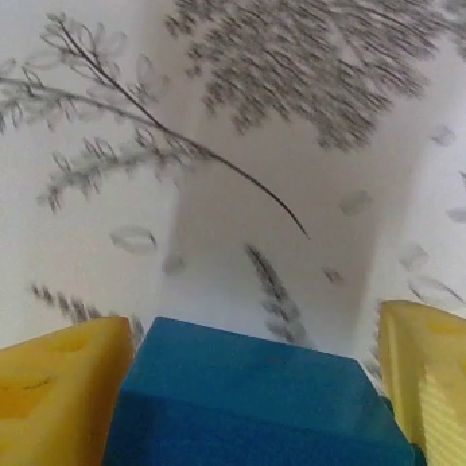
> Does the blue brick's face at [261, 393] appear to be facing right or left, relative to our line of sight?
right
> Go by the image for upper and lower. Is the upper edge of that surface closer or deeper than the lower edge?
deeper
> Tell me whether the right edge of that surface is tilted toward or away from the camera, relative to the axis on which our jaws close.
away from the camera
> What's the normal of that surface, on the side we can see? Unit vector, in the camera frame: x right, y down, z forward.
[0.18, -0.97, -0.15]
